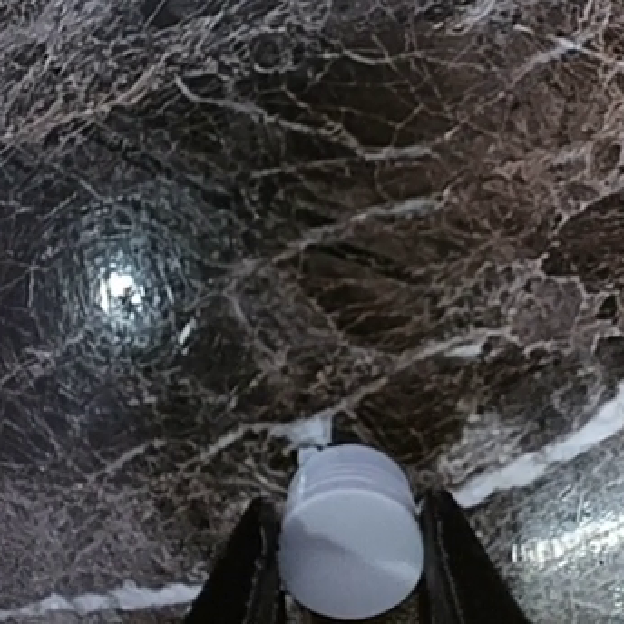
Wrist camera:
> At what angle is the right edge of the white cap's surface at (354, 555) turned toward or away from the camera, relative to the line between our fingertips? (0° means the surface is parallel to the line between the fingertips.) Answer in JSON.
{"direction": "toward", "degrees": 1}
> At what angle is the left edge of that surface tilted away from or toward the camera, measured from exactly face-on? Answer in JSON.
{"direction": "none", "degrees": 0}
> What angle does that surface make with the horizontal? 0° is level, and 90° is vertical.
2 degrees
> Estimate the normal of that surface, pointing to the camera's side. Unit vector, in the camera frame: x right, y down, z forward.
x=-0.07, y=0.04, z=-1.00
